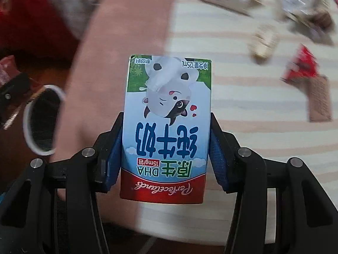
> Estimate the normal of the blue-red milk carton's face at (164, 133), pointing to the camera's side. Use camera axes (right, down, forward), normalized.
x=0.04, y=0.04, z=-1.00
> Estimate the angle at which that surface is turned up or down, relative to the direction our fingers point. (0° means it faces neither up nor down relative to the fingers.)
30° up
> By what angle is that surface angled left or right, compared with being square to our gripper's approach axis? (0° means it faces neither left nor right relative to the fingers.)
1° right
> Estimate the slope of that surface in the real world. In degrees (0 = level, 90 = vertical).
18°
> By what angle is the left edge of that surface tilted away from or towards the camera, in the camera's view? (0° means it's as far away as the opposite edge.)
1° towards
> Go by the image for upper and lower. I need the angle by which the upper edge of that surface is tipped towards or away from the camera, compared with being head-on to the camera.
4° towards
